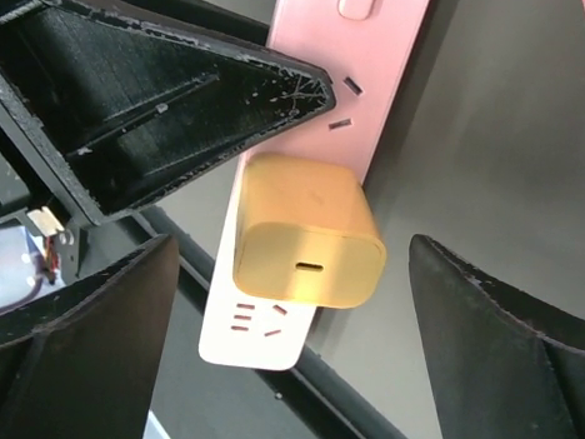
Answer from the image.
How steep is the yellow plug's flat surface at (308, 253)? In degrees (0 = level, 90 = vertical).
46 deg

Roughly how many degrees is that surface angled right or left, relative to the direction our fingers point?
0 deg

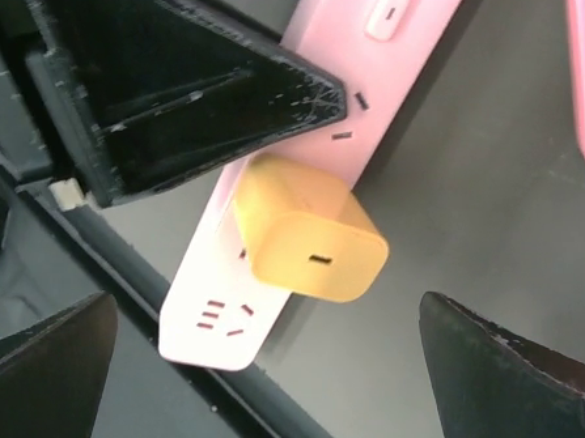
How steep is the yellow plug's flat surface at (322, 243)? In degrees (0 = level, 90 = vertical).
48 deg

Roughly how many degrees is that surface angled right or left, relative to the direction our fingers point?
6 deg right

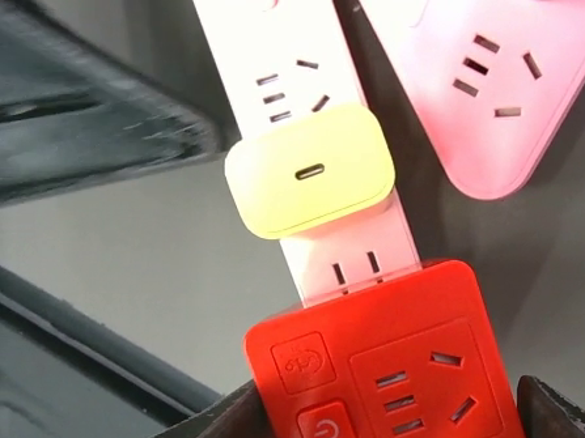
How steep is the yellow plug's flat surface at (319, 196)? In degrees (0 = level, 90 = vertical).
22 deg

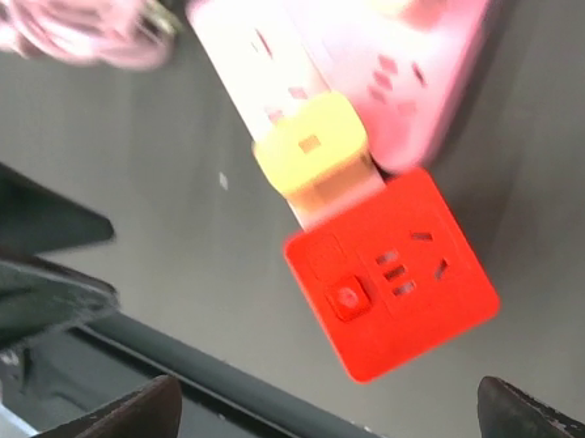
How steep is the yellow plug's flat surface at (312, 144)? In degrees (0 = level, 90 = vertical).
25 deg

